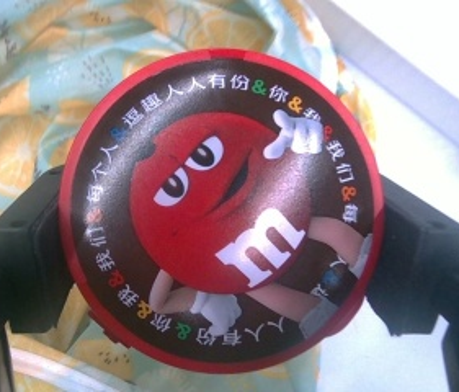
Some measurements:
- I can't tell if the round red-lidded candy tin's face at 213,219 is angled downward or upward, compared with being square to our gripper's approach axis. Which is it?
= Upward
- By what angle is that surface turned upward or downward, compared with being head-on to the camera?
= 8 deg downward
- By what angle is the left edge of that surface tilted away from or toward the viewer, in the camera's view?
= 4 deg toward the viewer
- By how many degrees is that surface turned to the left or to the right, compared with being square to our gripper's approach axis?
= 0 deg
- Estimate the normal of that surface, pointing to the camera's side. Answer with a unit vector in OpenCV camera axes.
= x=0.12, y=0.07, z=-0.99
